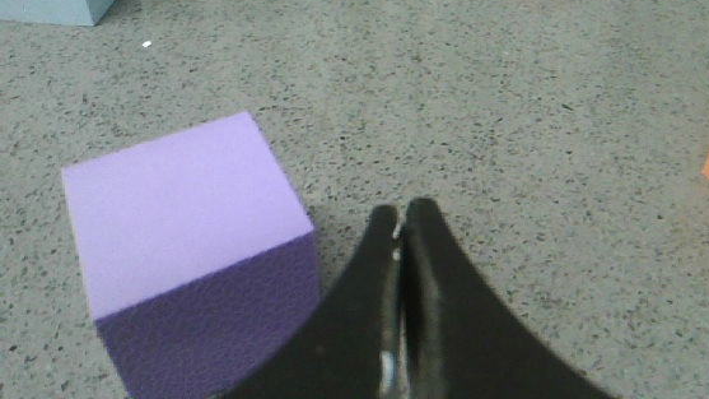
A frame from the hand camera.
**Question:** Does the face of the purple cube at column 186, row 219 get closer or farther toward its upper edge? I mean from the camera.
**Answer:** Farther.

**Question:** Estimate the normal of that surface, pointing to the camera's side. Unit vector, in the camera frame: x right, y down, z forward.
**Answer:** (-0.01, -0.65, -0.76)

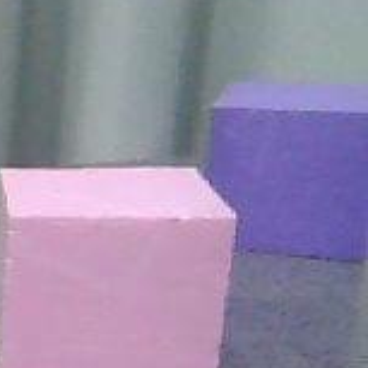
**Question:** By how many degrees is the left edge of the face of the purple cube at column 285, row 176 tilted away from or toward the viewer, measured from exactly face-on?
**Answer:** 6 degrees away.

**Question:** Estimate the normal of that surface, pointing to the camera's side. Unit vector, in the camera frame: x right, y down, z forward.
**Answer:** (-0.17, 0.23, -0.96)

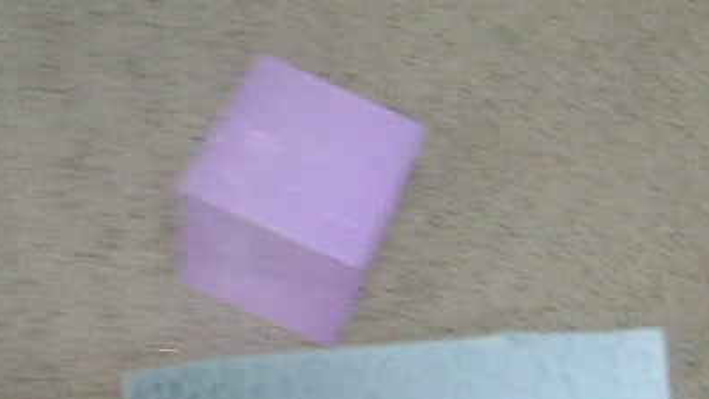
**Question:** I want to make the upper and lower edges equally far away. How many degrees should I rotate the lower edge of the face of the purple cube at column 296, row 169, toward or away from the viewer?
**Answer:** Turn it 36 degrees away from the viewer.

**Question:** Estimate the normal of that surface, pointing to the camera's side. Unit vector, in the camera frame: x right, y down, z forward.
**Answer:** (0.17, -0.55, -0.81)

